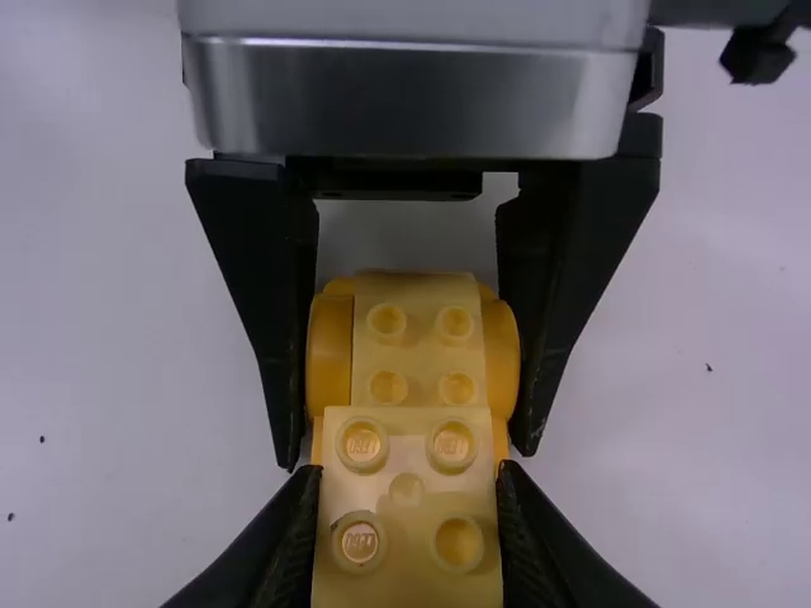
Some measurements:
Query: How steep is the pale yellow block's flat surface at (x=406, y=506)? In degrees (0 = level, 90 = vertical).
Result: 7°.
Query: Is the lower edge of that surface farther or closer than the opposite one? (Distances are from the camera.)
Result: Closer.
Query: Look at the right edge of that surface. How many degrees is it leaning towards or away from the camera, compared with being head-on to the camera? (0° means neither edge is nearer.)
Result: 6° away.
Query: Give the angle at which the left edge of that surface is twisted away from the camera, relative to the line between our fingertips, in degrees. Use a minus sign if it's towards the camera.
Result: -6
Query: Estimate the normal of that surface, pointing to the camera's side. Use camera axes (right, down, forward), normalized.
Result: [0.10, -0.53, -0.84]
